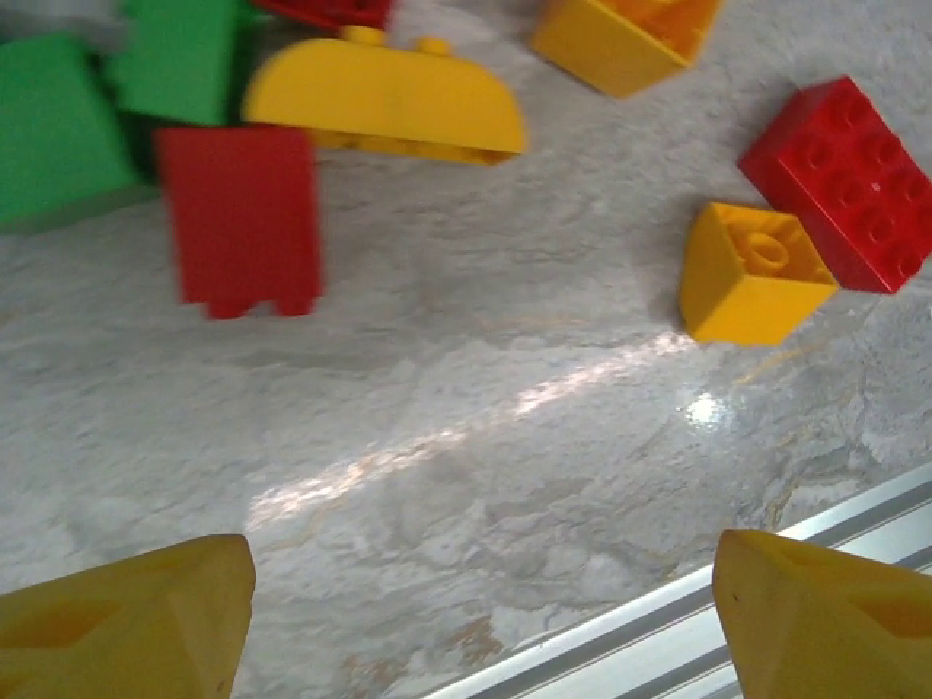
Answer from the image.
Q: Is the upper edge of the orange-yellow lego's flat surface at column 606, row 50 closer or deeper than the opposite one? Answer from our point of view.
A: closer
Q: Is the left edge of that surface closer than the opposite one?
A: no
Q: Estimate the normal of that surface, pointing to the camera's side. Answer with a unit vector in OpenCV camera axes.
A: (-0.43, 0.90, 0.11)
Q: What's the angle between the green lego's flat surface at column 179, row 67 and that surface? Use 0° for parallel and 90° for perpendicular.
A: 90 degrees
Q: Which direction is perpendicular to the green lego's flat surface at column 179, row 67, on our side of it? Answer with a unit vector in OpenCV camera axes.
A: (0.14, 0.18, -0.97)
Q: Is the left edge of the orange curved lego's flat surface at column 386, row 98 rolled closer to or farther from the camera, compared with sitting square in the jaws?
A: closer
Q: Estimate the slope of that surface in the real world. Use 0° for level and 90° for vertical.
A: 0 degrees
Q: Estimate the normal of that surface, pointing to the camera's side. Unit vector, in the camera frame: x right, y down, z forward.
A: (0.17, 0.20, -0.96)
